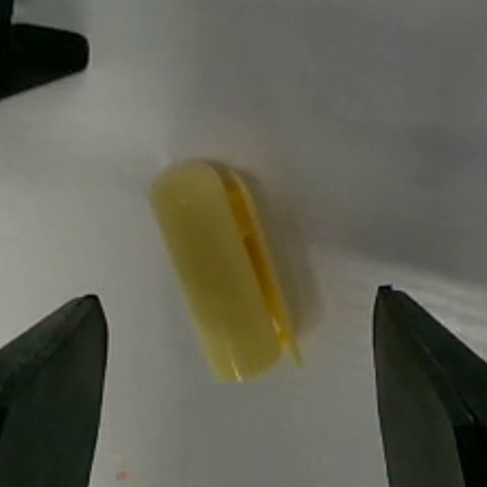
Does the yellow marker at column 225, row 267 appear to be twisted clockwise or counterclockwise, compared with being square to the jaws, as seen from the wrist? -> CCW.
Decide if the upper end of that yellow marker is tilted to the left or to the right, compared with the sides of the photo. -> Left.
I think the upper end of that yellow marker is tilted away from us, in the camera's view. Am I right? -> Nope.
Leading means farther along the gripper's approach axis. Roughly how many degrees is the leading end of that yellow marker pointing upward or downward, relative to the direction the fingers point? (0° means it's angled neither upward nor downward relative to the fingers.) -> 51 degrees up.
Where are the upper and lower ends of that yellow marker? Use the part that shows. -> column 192, row 160 and column 258, row 375
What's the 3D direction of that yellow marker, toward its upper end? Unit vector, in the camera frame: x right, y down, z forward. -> (-0.28, -0.93, -0.23)
